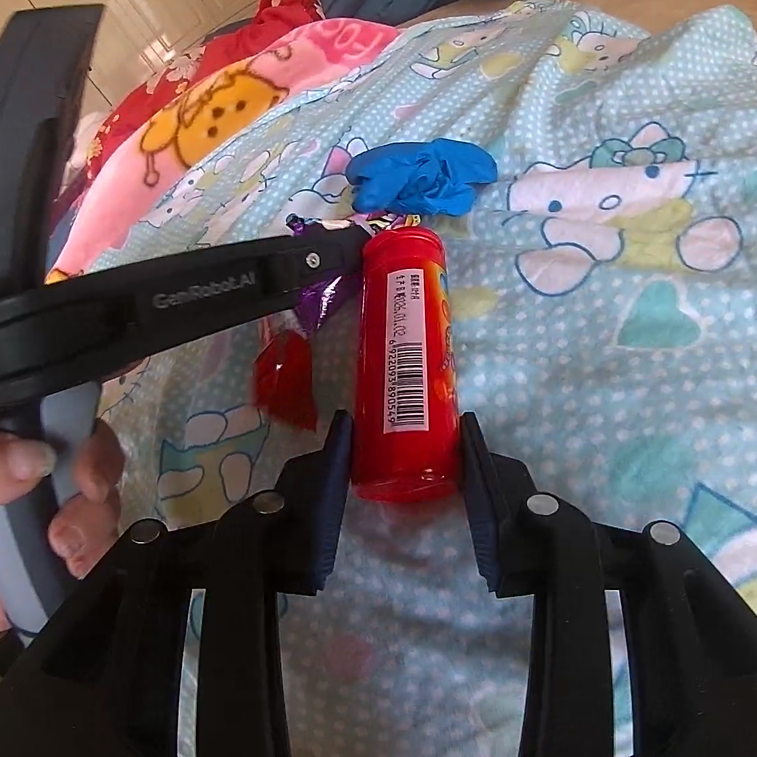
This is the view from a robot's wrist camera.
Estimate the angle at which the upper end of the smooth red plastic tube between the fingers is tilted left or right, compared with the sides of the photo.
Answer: right by 2°
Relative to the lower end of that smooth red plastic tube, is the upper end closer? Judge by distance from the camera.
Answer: no
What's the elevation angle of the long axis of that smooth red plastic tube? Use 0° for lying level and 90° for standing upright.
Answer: 5°
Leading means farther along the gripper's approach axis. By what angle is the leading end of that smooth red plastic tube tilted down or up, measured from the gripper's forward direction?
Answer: up by 42°
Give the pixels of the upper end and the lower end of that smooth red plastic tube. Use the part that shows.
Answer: (409, 227) and (401, 502)
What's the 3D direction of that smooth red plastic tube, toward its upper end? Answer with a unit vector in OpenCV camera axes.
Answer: [0.06, -0.90, 0.43]
